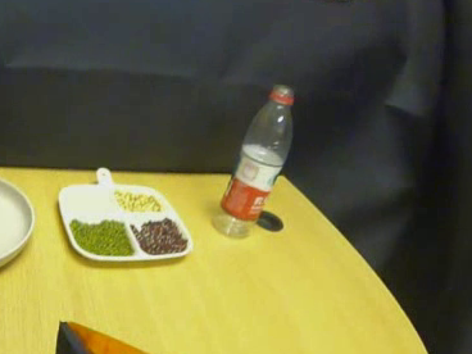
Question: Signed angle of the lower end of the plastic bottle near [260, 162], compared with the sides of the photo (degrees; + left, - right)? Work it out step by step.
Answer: Ends: lower [228, 236]; upper [284, 85]
Result: 20

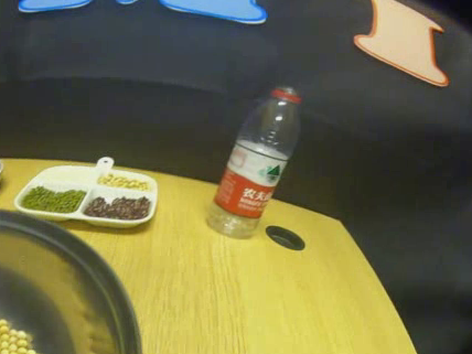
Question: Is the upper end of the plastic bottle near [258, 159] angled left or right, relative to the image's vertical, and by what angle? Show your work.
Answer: Ends: upper [288, 87]; lower [225, 234]
Result: 23° right

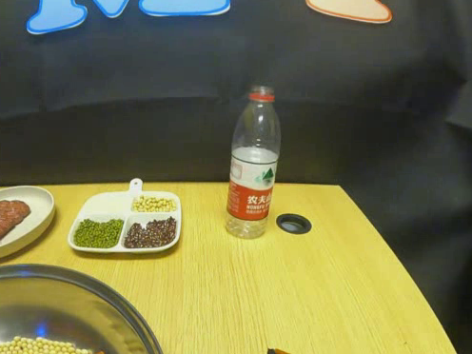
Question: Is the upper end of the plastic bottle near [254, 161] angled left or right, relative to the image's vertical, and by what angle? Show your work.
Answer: Ends: upper [260, 85]; lower [245, 237]
Result: 6° right

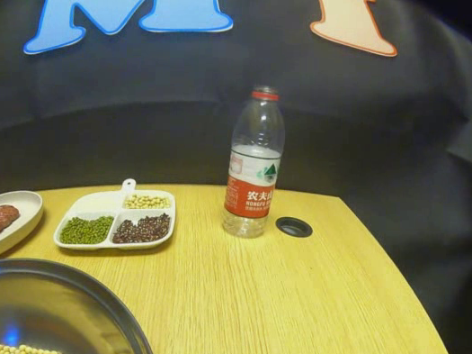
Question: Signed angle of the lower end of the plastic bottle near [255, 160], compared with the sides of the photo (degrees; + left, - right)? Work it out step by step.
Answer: Ends: lower [241, 236]; upper [265, 86]
Result: 9

